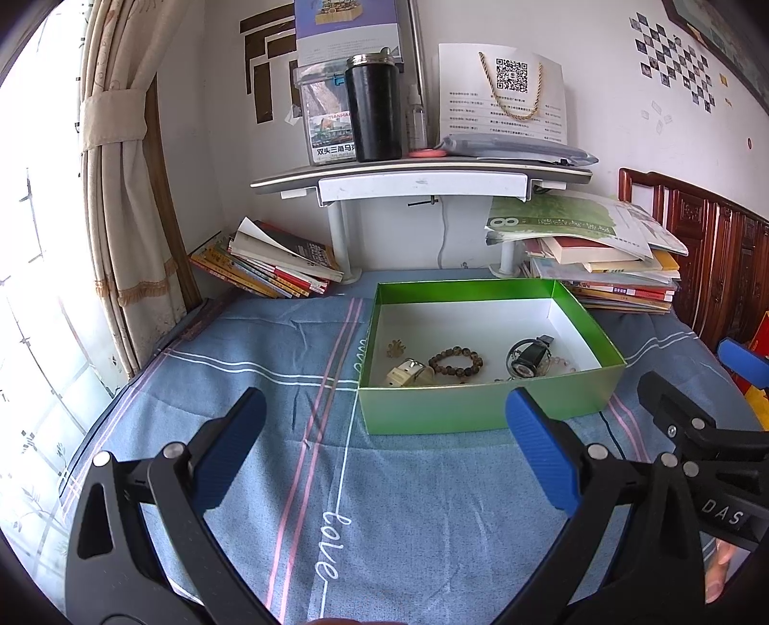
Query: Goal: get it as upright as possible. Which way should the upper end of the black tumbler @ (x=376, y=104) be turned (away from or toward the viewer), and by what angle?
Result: Turn it away from the viewer by 2°.
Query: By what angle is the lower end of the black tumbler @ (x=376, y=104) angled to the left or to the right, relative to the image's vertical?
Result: To the right by 7°.
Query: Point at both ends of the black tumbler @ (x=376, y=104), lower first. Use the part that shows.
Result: (x=382, y=161) and (x=369, y=49)
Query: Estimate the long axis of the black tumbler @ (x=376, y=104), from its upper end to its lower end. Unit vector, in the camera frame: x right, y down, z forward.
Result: [0.11, 0.82, 0.56]
